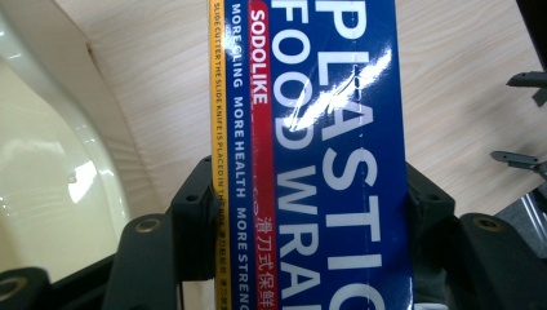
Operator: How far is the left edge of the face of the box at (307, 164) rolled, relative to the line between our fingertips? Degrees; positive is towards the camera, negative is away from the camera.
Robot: 2
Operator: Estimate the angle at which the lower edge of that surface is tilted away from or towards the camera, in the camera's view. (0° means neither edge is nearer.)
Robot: 2° towards the camera
